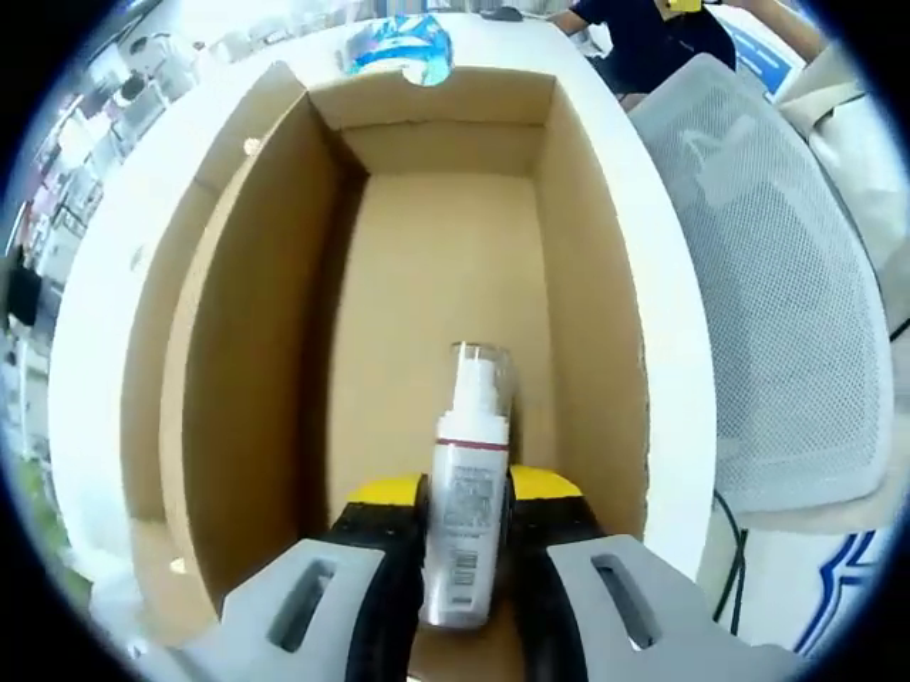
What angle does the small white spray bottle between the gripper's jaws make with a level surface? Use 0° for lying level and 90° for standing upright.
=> 12°
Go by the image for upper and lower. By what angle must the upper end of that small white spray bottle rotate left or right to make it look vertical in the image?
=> turn it left by 6°
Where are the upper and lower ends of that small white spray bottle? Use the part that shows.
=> column 482, row 345 and column 450, row 628
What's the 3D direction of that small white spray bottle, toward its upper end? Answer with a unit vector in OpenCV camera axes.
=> x=0.12, y=-0.88, z=0.45
